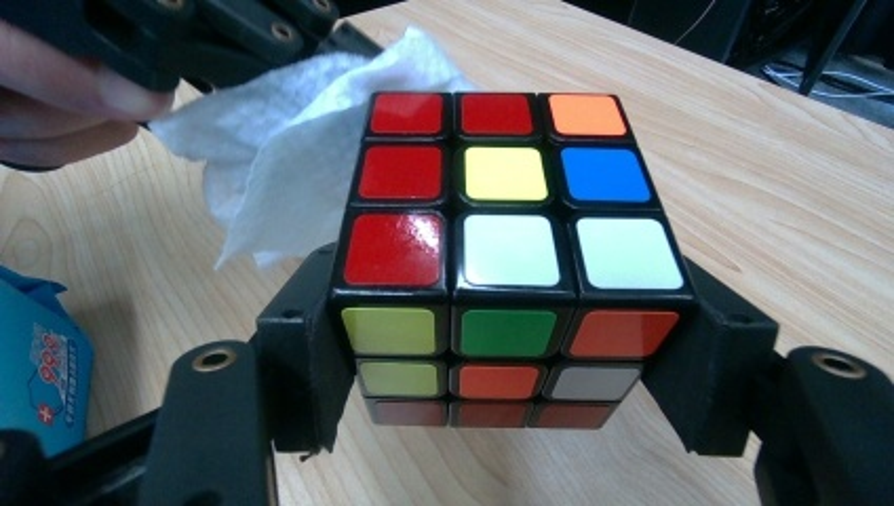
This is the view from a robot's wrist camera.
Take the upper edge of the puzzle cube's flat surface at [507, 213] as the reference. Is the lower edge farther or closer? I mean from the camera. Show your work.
Normal (right, down, forward): [-0.01, -0.63, -0.77]
Result: Closer
